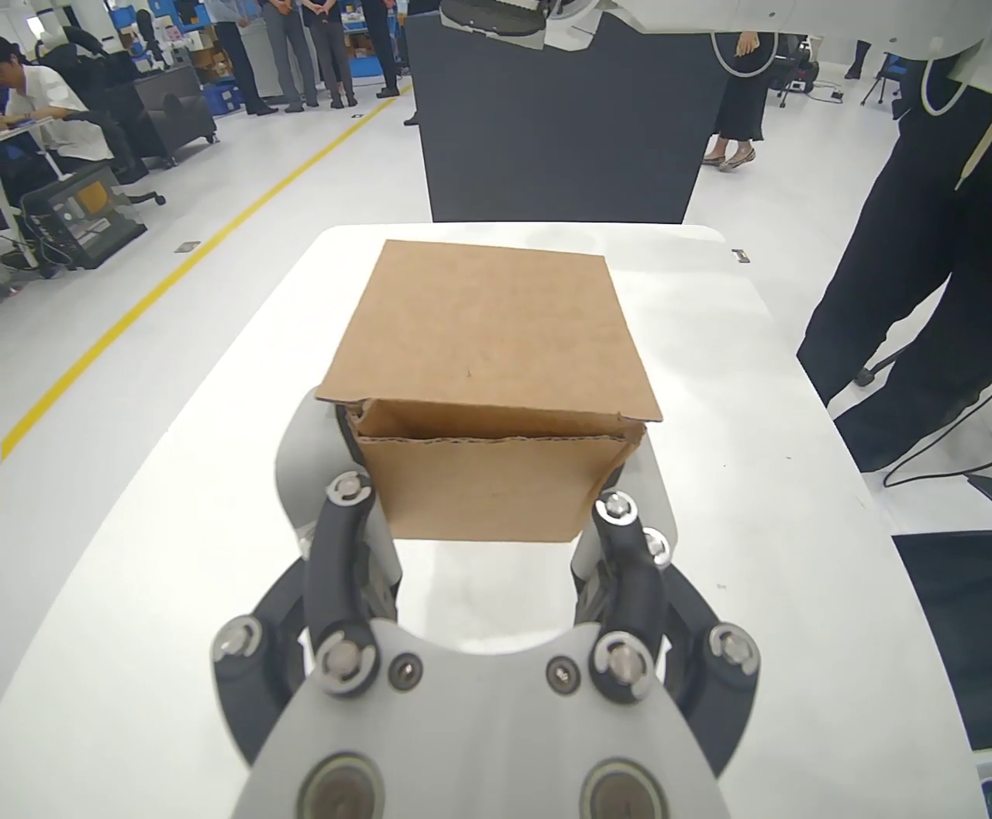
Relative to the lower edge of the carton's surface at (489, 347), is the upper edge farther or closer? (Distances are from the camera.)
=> Farther
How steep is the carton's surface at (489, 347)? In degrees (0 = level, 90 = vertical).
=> 7 deg
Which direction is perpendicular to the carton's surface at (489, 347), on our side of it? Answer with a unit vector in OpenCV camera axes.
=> x=0.08, y=-0.64, z=-0.76
